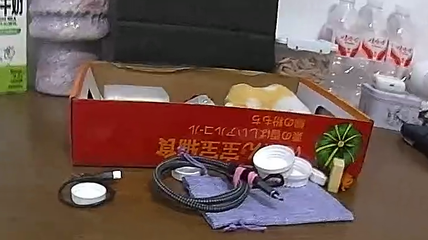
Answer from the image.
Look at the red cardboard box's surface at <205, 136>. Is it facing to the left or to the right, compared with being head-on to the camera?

right

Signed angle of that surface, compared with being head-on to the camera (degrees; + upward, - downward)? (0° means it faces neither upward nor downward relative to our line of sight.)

-22

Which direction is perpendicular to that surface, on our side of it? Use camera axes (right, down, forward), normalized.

x=0.19, y=0.34, z=-0.92

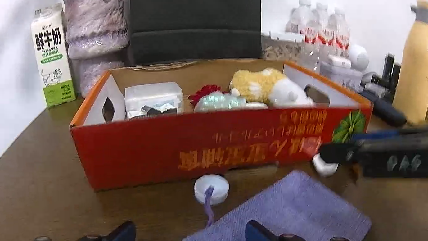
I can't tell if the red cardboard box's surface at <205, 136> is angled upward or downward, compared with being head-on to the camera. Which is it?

down

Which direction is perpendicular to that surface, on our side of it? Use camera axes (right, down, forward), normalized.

x=0.25, y=0.46, z=-0.85

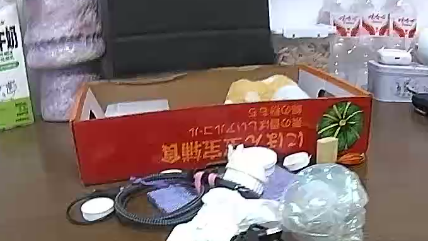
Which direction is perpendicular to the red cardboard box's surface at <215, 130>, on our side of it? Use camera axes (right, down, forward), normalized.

x=0.19, y=0.29, z=-0.94

